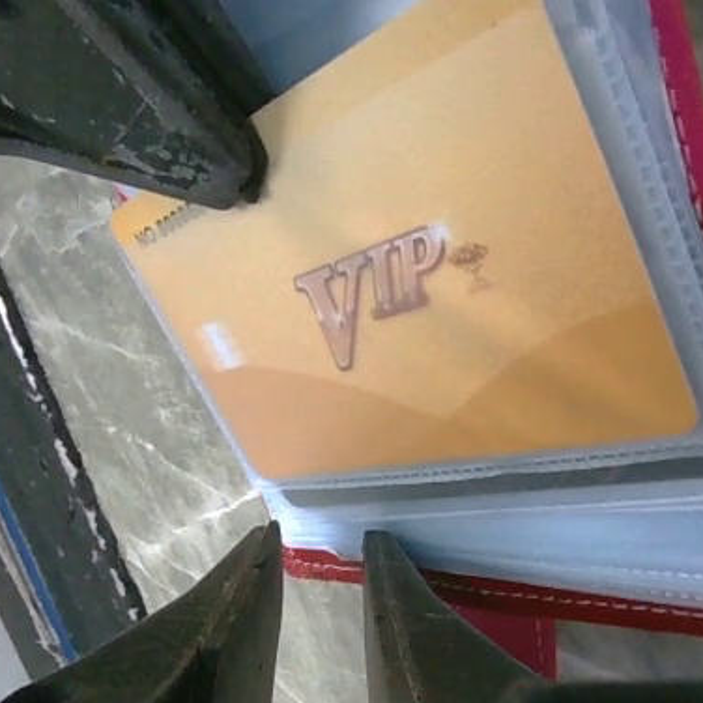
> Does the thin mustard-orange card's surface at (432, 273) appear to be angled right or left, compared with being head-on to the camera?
Left.
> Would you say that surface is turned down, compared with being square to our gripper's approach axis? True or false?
False.
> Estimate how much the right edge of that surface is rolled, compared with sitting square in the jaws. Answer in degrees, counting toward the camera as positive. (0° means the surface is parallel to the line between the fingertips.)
33
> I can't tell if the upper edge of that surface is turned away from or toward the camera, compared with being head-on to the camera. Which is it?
Toward.
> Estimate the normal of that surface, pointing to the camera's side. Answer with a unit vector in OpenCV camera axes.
x=-0.55, y=0.46, z=-0.70
